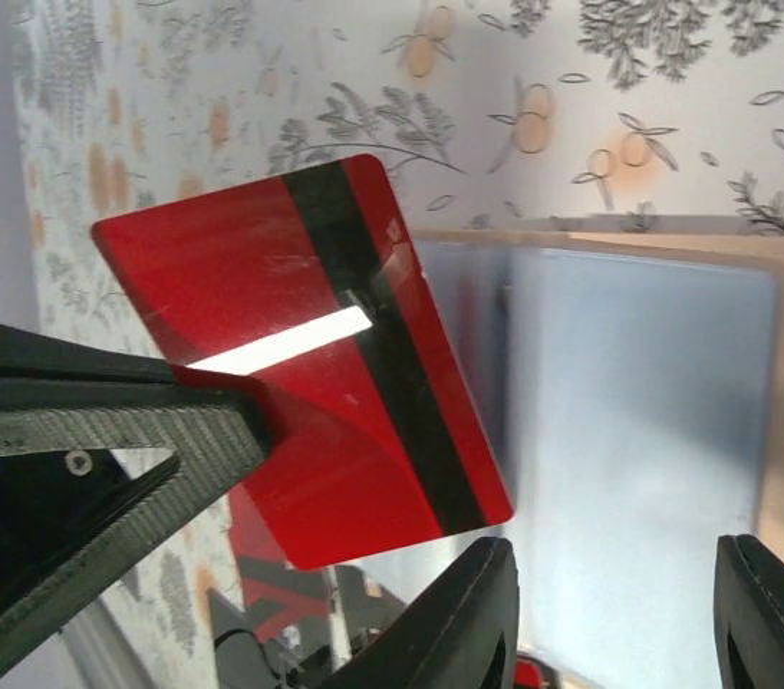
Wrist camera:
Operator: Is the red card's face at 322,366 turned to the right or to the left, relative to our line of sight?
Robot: To the left
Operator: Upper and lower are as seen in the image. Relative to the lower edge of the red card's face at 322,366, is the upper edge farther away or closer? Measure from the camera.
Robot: Closer
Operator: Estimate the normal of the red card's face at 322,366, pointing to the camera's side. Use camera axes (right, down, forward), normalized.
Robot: [-0.20, 0.37, -0.91]
